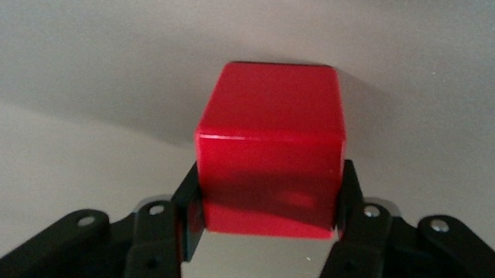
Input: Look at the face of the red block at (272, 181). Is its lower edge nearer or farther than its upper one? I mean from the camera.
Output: Farther.
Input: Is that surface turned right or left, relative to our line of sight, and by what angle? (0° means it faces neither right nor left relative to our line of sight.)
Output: Left by 7 degrees.
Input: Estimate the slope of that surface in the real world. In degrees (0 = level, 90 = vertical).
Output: 4 degrees.
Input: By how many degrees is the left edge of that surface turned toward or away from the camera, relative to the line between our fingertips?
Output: Away by 2 degrees.
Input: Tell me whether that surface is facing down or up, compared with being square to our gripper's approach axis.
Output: Down.
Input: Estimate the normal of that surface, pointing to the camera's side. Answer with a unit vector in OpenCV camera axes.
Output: [-0.15, 0.57, -0.81]
